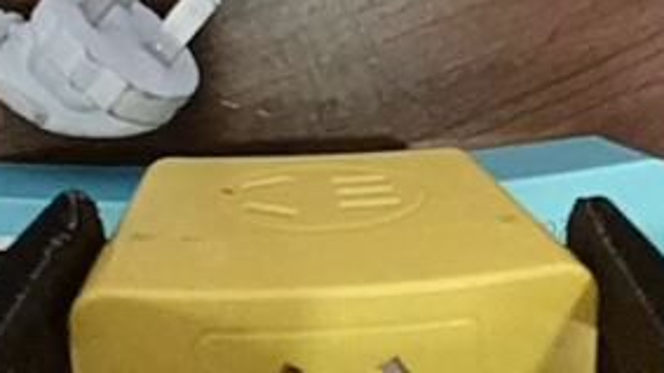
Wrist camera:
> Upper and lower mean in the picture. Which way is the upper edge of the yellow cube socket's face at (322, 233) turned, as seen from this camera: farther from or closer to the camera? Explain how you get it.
Normal (right, down, forward): x=0.00, y=-0.95, z=-0.33
Result: Farther from the camera.
